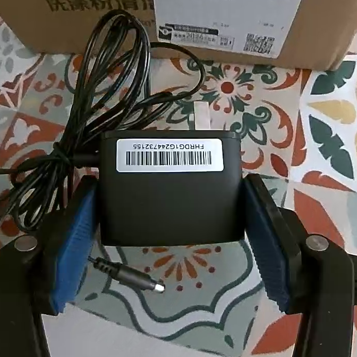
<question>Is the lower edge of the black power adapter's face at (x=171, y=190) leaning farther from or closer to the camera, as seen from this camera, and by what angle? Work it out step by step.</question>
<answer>Normal (right, down, forward): (0.12, -0.10, -0.99)
Result: 3° closer</answer>
